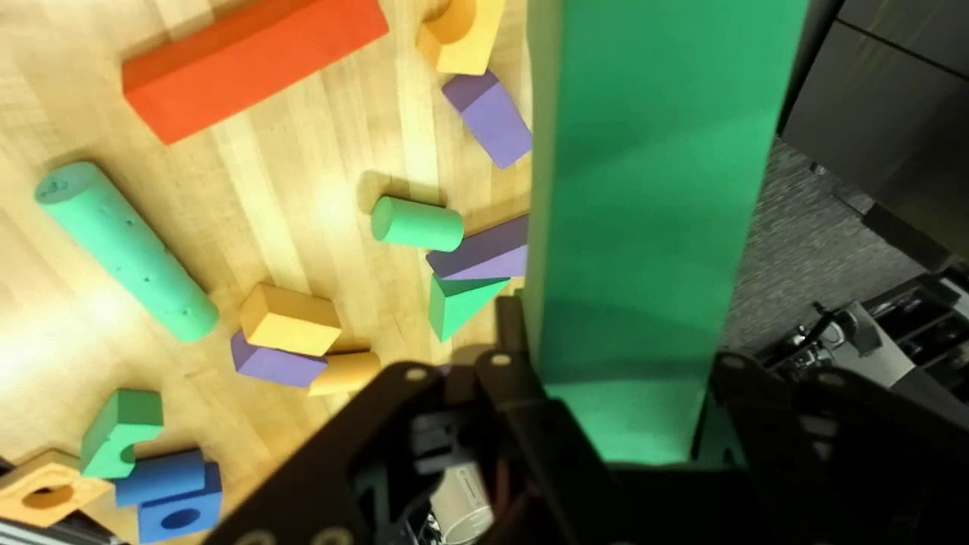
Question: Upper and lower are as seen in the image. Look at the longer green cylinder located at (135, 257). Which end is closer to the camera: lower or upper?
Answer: the upper end

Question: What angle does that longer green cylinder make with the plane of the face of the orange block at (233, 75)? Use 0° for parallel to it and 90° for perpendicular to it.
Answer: 3 deg

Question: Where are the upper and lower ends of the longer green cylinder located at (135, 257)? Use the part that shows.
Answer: (54, 170) and (207, 333)

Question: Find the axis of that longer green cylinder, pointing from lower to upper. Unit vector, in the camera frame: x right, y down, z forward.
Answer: x=-0.11, y=-0.62, z=-0.78

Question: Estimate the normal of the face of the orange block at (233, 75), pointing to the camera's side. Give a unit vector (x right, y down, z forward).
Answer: x=0.39, y=0.66, z=-0.64

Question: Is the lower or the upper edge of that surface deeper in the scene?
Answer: the lower edge

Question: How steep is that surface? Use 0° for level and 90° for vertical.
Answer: 3 deg

